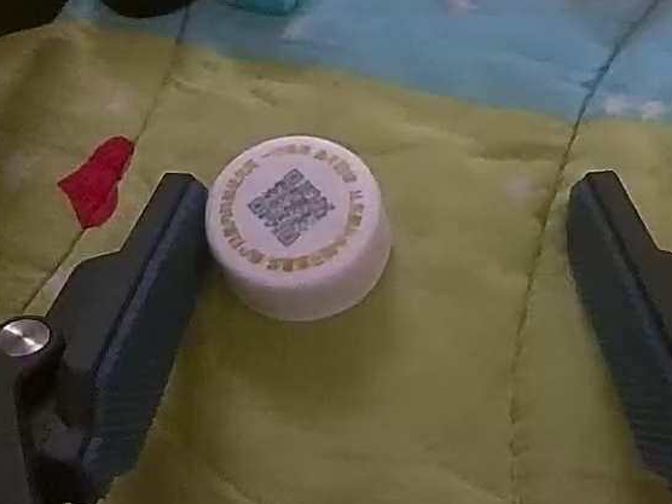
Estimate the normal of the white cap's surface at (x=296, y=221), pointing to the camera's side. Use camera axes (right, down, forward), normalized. [-0.14, -0.41, -0.90]
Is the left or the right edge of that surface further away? The left edge
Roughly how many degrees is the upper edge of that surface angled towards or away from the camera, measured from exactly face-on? Away from the camera by 27 degrees
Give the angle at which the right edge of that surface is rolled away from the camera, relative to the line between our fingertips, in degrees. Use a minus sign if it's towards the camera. -4
